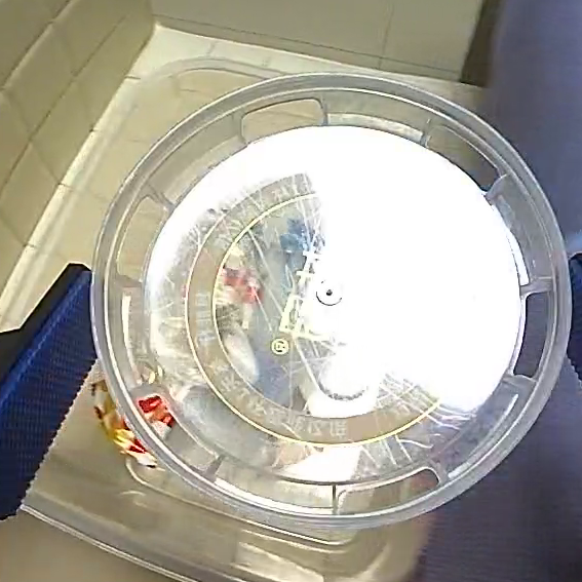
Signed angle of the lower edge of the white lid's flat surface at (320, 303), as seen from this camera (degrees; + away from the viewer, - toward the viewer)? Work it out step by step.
Normal (right, down, forward): (-0.10, -0.20, -0.97)
Result: -11
